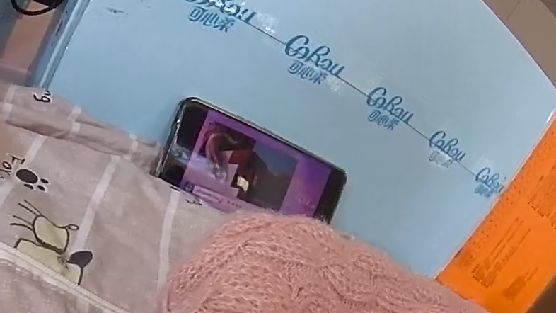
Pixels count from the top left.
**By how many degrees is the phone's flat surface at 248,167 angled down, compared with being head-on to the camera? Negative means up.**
4

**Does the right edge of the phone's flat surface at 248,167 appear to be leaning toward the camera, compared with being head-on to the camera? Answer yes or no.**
No

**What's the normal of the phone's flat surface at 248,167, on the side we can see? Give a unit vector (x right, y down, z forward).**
x=0.54, y=0.05, z=-0.84

